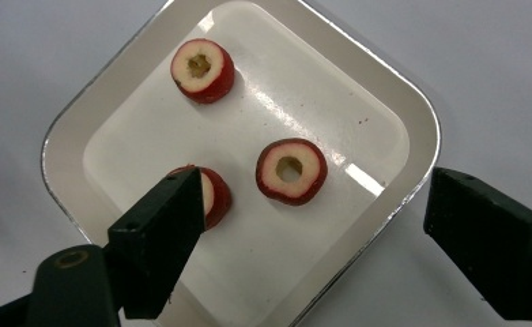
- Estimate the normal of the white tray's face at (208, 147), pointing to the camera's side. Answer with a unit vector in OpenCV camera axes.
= x=-0.21, y=-0.16, z=-0.96
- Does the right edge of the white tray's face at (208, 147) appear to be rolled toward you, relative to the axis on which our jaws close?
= yes
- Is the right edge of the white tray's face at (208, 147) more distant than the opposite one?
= no
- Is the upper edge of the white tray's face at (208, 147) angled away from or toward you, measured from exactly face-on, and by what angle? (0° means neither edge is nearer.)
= 13 degrees away
